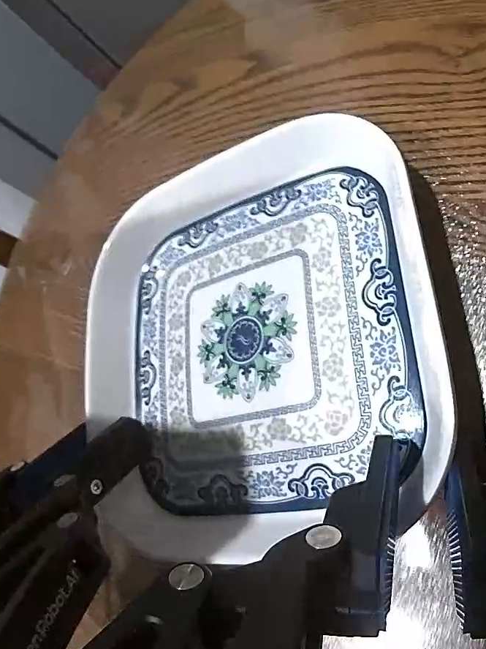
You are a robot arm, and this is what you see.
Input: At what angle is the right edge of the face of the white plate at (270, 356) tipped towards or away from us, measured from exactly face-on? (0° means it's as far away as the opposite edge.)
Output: towards us by 35°
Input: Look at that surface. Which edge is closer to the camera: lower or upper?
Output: the lower edge
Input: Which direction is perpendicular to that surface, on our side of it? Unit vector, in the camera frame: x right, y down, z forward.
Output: x=-0.61, y=-0.22, z=-0.76
